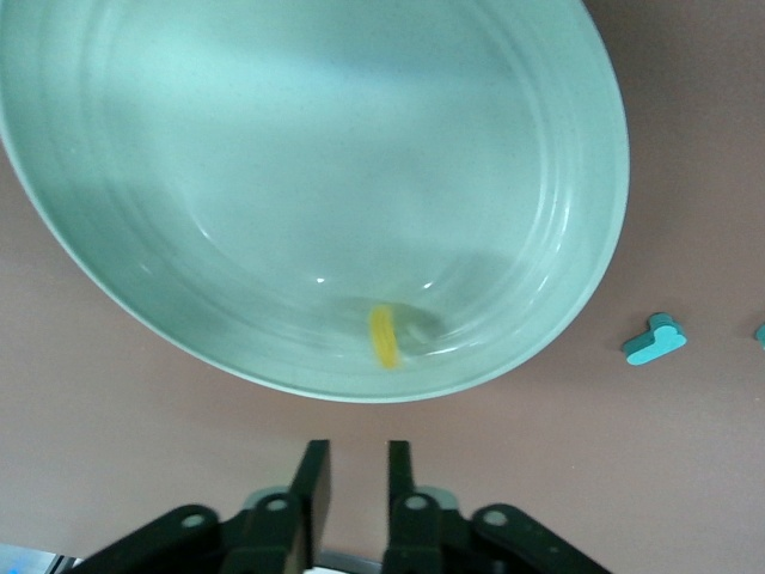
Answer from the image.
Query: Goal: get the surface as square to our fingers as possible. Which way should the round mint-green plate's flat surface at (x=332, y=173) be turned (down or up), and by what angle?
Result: Turn it up by 37 deg.
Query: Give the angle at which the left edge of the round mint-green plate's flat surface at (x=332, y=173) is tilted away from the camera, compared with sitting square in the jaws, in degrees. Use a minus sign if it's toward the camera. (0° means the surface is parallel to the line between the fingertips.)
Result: 8
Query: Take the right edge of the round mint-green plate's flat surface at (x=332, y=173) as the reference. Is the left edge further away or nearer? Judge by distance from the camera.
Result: Further away.
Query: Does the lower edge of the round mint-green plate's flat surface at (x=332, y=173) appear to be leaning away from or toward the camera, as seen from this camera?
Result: Away.
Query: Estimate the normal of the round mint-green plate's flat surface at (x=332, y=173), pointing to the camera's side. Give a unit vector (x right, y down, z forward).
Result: (-0.14, 0.66, -0.74)
